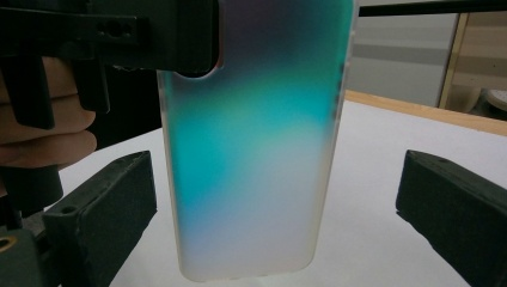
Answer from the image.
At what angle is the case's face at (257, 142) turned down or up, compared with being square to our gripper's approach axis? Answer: Down by 7°.
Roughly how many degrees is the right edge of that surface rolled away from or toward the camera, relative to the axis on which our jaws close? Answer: Away by 7°.
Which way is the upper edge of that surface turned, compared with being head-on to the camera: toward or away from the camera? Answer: Toward.
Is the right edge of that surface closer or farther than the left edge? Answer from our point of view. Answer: Farther.
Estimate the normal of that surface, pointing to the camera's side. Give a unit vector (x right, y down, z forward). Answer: x=0.13, y=0.42, z=-0.90
